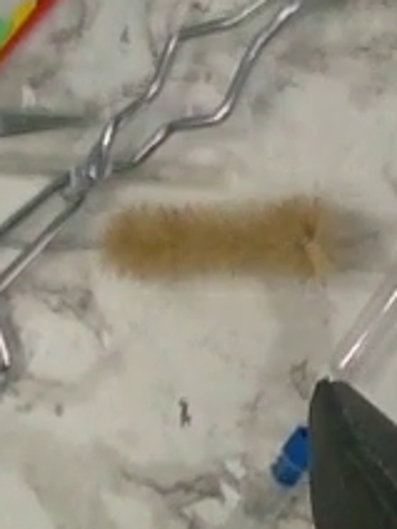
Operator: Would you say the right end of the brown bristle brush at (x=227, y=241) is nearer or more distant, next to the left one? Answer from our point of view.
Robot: Nearer.
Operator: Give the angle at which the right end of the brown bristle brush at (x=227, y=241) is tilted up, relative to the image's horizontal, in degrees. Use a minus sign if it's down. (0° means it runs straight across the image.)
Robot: 1
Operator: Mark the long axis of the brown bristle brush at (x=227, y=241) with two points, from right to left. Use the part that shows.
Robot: (x=355, y=239) and (x=101, y=244)
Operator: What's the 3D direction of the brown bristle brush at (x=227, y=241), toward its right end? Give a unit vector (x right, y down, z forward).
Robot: (0.91, -0.01, -0.41)
